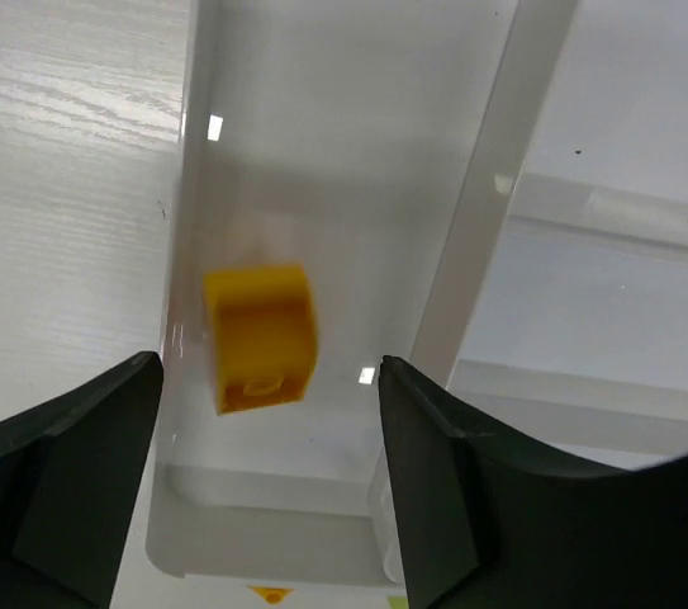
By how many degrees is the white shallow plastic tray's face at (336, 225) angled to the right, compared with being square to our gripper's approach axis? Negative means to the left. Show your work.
Normal (right, down, forward): [0.14, 0.38, -0.91]
Fingers: [-0.07, -0.77, 0.64]
Result: 2
